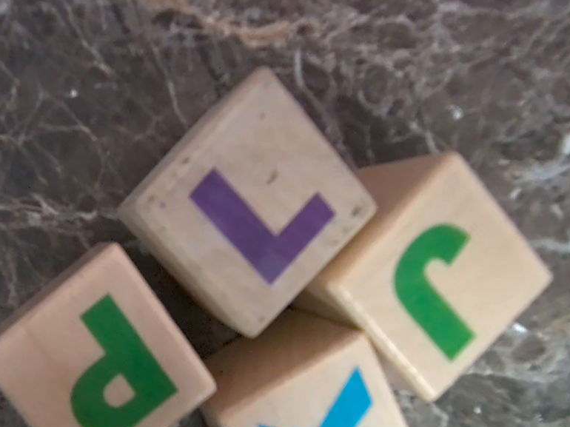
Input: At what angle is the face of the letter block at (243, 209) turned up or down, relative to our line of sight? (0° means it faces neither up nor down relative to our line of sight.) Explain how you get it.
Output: Normal (right, down, forward): (0.39, -0.03, -0.92)
Result: Up by 2 degrees
